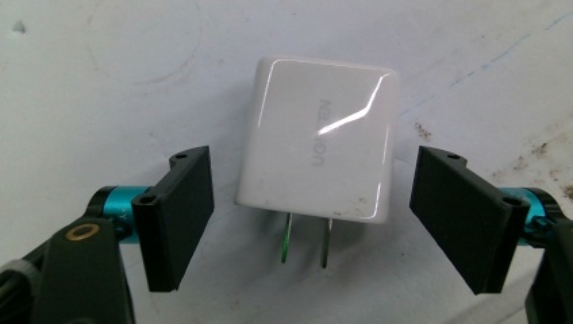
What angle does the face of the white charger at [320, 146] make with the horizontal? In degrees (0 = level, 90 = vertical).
1 deg
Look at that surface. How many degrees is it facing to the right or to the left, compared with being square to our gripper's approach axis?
to the left by 2 deg
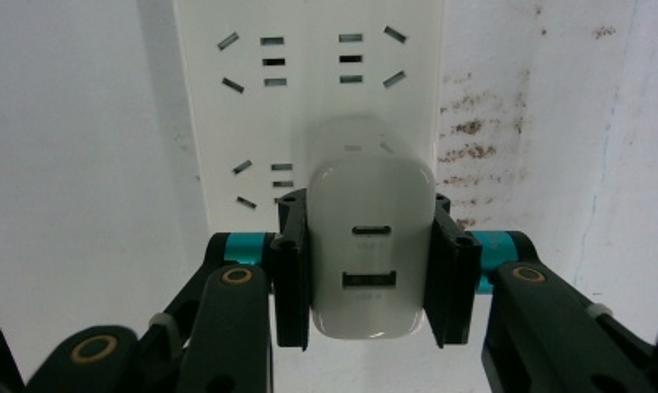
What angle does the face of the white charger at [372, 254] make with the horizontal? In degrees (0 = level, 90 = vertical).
3 deg
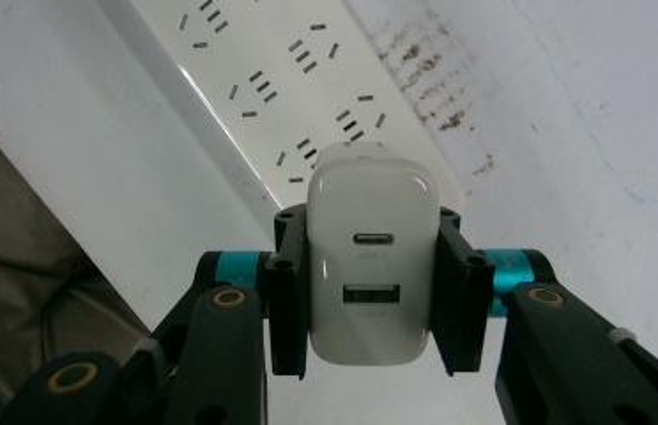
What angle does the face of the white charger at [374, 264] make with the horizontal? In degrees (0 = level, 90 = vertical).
4 deg
